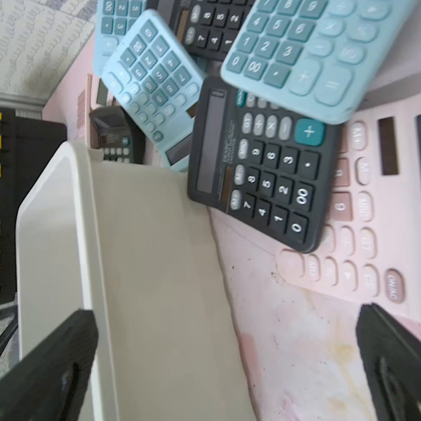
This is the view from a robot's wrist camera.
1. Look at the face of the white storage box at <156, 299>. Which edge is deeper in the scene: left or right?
the right edge
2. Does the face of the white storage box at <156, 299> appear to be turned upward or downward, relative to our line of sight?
upward
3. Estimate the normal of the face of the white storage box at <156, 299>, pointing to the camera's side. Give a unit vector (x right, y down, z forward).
[0.76, -0.34, -0.56]
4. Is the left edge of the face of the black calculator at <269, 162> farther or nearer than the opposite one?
farther
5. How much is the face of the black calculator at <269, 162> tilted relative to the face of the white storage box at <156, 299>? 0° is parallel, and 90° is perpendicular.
77°
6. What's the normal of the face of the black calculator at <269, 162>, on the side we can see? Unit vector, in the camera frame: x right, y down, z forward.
[-0.76, 0.06, -0.65]
